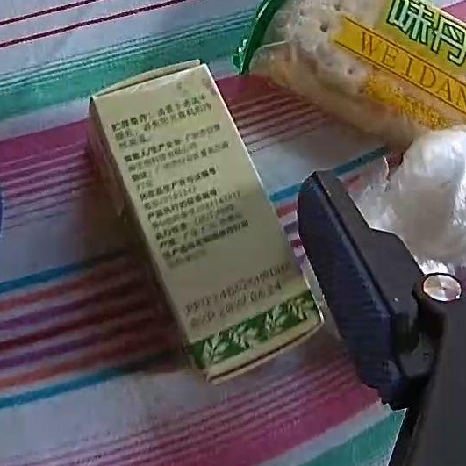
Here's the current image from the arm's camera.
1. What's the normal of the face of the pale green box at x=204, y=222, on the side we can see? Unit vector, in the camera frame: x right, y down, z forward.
[0.25, -0.15, -0.96]
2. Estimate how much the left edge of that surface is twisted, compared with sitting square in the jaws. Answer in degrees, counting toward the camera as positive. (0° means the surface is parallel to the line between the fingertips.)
5
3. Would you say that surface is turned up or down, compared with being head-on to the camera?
up
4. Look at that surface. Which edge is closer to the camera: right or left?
left
